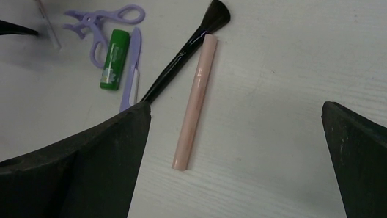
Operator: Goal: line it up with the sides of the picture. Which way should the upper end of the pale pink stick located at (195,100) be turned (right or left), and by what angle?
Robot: Turn it 14 deg left
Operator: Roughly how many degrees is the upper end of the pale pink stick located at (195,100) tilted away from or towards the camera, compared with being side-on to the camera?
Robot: 4 deg away
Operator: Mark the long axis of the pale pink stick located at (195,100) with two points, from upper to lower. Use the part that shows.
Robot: (212,35) and (178,170)
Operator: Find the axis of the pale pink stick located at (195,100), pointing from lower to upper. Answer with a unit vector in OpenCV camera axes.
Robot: x=0.24, y=-0.97, z=0.04
